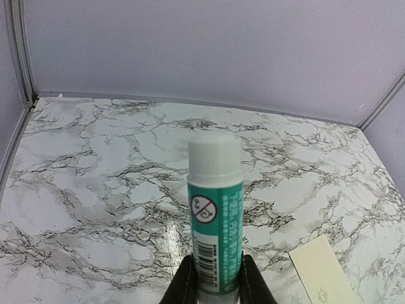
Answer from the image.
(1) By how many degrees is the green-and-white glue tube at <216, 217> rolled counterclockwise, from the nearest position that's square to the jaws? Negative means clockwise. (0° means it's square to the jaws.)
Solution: 1
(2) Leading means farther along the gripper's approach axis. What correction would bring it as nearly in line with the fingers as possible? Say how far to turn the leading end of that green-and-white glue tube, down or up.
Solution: Turn it down by 73°.
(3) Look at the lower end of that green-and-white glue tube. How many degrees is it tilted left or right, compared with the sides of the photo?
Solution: Right by 2°.
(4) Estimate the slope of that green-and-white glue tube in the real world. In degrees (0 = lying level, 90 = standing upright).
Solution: 45°.
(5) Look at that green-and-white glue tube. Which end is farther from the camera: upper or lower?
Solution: The lower end.
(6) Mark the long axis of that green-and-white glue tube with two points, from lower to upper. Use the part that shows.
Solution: <220, 303> and <213, 131>
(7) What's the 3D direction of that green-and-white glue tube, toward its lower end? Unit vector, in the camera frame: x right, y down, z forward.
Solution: [0.04, 0.99, 0.13]
